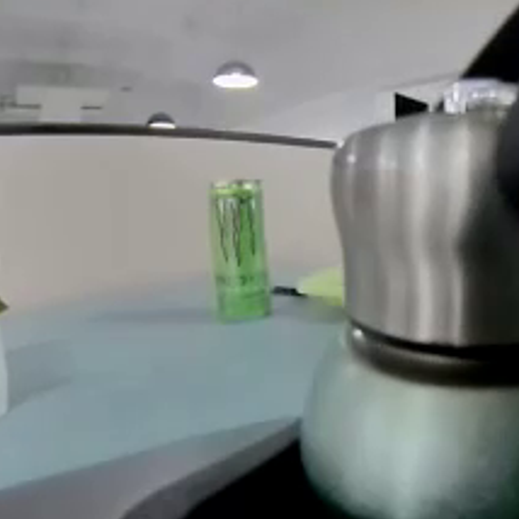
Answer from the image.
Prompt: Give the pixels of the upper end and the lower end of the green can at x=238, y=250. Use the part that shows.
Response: x=233, y=180 and x=246, y=319

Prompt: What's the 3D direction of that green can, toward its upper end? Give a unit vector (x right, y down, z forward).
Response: [-0.09, -0.98, -0.19]

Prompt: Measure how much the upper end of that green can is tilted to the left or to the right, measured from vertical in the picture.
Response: 5° left

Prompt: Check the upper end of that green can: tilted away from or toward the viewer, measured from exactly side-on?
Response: toward

